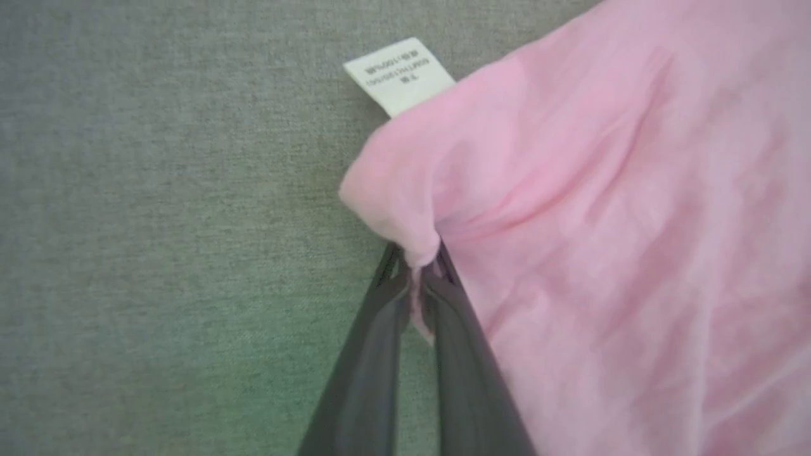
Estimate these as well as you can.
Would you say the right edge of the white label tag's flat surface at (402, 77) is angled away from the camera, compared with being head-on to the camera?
Yes.
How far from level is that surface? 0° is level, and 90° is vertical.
9°.
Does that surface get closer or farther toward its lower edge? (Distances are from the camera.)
Closer.
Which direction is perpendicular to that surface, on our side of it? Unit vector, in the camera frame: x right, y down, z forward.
[0.17, -0.16, -0.97]
